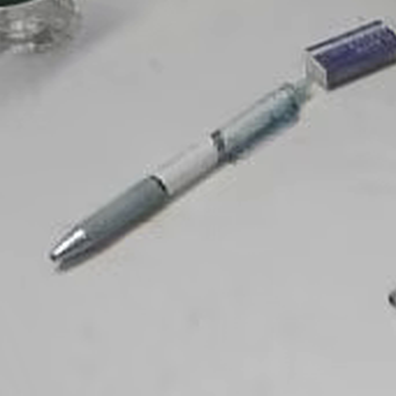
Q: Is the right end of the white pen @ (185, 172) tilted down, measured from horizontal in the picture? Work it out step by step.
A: Ends: right (311, 86); left (53, 262)
Result: Nope
